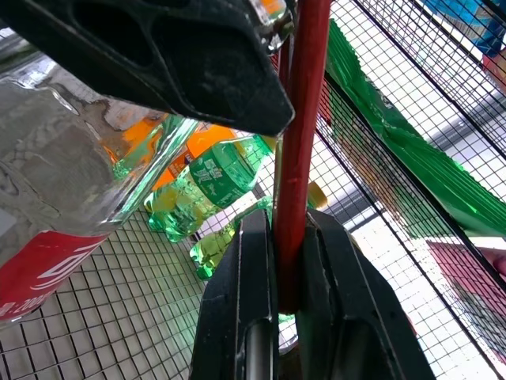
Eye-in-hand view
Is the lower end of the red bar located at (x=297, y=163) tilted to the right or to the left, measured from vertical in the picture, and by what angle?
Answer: Left by 6°
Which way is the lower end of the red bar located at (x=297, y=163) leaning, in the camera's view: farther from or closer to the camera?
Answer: Farther
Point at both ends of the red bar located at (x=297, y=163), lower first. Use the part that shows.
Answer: (x=282, y=312) and (x=314, y=0)
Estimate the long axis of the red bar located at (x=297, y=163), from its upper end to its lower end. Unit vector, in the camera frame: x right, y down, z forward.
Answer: (-0.07, 0.97, 0.21)
